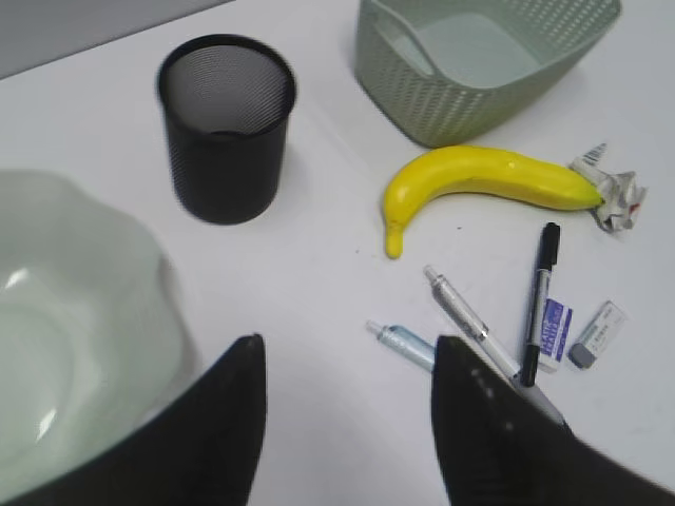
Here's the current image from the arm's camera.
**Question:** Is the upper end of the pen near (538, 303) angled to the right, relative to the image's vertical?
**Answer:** yep

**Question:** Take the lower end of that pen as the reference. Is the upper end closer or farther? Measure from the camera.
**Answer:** farther

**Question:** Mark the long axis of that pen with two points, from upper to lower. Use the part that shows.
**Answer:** (551, 222) and (525, 386)

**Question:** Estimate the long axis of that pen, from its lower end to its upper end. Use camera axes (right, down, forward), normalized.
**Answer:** x=0.35, y=-0.78, z=0.52

